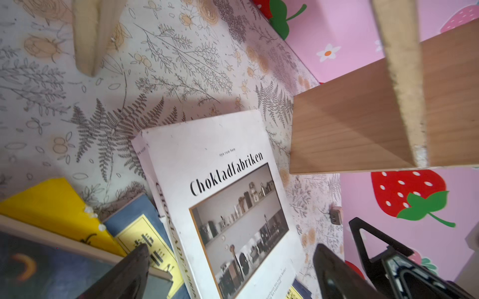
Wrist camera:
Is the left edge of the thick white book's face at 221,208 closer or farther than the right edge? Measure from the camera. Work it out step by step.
Normal (right, down, forward): x=0.68, y=-0.21, z=-0.70
Result: closer
